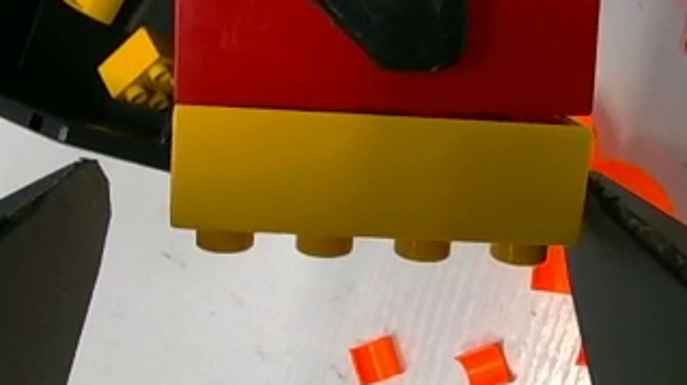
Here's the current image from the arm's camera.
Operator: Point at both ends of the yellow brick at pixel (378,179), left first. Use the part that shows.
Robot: (171,168) and (588,189)
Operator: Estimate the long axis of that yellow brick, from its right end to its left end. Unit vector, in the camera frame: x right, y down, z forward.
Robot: (-1.00, -0.05, 0.06)
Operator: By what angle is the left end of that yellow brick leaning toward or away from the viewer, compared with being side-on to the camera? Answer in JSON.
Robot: {"direction": "away", "degrees": 1}
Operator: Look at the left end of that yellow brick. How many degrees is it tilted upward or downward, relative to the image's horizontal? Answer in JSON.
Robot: {"direction": "up", "degrees": 3}
